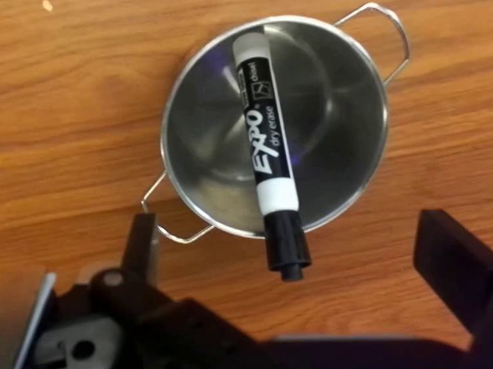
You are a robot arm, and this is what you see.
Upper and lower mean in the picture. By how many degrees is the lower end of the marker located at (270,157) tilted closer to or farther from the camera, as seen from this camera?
Closer by 13 degrees.
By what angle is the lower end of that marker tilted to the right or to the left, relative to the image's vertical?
Right by 10 degrees.
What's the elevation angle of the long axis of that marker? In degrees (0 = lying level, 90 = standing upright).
30 degrees.
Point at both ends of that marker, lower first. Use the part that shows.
(292,281) and (247,32)
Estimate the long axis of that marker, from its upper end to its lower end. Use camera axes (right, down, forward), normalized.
[0.16, 0.97, -0.17]
